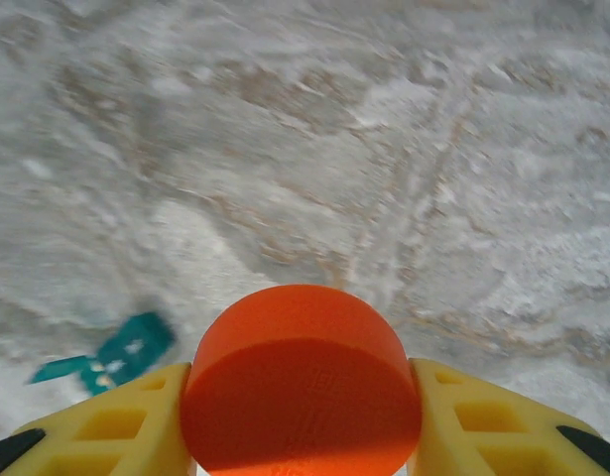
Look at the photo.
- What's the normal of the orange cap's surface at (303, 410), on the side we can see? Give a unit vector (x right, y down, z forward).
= [0.05, 0.31, -0.95]
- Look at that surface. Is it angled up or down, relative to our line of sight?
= down
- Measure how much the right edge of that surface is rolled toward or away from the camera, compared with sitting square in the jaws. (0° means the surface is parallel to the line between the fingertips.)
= away by 1°
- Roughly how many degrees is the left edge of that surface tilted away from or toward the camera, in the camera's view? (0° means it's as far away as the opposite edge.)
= toward by 3°
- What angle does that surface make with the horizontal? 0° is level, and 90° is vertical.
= 23°
